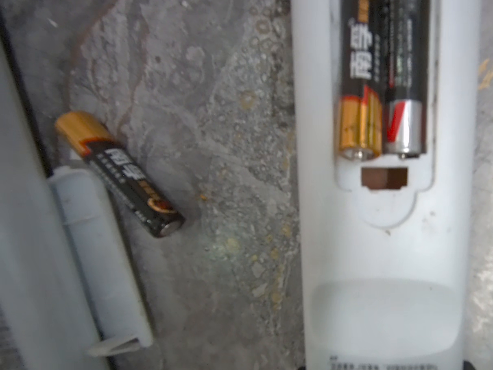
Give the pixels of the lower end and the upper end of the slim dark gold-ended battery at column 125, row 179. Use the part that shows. column 171, row 232 and column 68, row 112
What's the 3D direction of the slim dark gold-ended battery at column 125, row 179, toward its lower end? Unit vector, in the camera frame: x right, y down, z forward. [0.59, 0.74, -0.33]
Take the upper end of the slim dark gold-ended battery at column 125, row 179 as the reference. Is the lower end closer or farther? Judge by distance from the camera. Closer.
